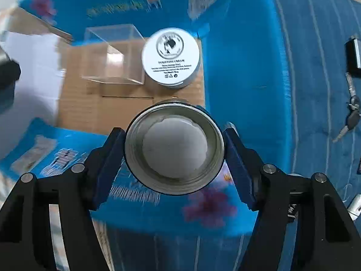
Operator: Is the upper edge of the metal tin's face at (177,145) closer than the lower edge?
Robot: yes
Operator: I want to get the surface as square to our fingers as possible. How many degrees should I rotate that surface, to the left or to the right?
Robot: turn it right by 8 degrees
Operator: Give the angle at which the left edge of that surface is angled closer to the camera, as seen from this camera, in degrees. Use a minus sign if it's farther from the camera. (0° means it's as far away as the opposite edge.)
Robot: -6
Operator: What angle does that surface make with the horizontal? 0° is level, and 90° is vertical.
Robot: 11 degrees
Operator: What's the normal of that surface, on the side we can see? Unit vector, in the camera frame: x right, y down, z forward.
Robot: x=-0.09, y=0.31, z=-0.95
